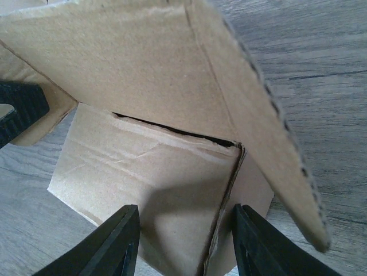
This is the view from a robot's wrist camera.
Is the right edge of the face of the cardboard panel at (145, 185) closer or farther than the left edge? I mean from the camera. Closer.
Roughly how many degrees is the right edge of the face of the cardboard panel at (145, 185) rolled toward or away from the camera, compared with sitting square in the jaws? 28° toward.
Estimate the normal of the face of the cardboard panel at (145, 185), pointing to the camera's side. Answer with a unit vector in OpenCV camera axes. [-0.47, -0.25, -0.85]
